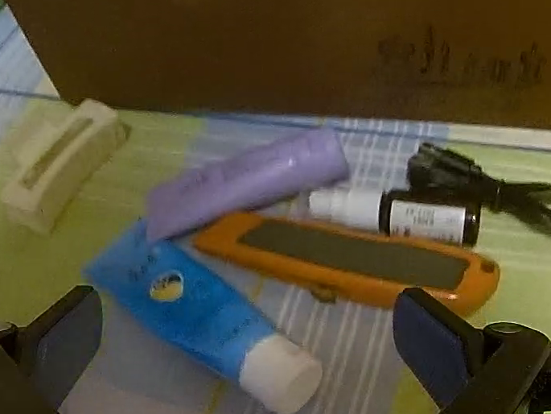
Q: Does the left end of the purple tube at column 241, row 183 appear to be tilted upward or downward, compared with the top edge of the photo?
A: down
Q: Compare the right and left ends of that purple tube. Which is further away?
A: left
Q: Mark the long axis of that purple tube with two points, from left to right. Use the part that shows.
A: column 140, row 218 and column 342, row 147
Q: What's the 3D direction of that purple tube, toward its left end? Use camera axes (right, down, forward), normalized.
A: x=-0.93, y=0.32, z=0.17
